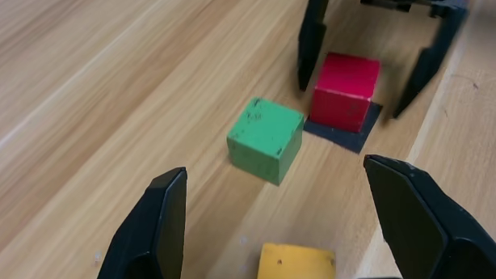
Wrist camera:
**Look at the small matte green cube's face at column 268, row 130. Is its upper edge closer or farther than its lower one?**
farther

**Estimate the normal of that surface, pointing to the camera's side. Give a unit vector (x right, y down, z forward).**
[-0.05, -0.53, -0.85]

